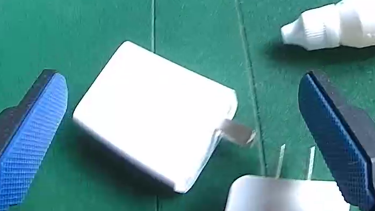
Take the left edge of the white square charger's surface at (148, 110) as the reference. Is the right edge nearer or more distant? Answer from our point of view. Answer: Nearer
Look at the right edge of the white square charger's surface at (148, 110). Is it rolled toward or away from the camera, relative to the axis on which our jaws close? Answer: Toward the camera
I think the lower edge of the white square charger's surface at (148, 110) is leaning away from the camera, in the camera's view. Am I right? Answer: No
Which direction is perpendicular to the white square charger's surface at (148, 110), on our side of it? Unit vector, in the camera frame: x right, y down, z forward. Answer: x=-0.20, y=-0.32, z=-0.93
